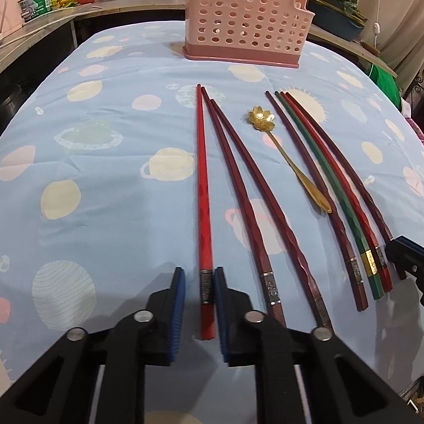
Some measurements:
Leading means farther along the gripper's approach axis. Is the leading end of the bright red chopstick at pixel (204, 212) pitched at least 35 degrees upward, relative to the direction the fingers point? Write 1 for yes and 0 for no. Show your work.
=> Ends: upper (198, 84); lower (208, 339)
Axis, lower to upper (right, down, forward): x=-0.05, y=-0.88, z=0.47
Fingers: x=-0.07, y=-0.25, z=0.97
Result: 1
